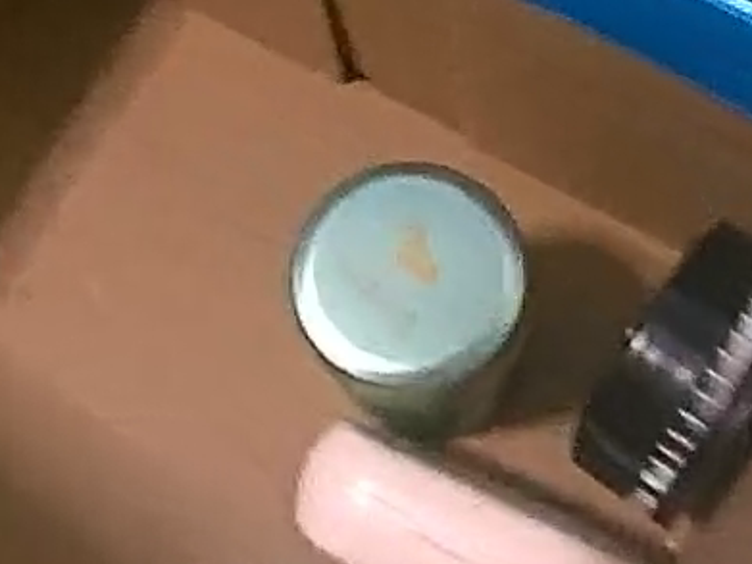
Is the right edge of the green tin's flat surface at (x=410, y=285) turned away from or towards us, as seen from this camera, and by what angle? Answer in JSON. {"direction": "towards", "degrees": 5}
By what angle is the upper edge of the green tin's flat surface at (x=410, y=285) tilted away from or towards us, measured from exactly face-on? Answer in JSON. {"direction": "away", "degrees": 15}
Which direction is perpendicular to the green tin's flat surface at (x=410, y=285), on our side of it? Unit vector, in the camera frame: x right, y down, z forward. x=-0.11, y=-0.26, z=-0.96
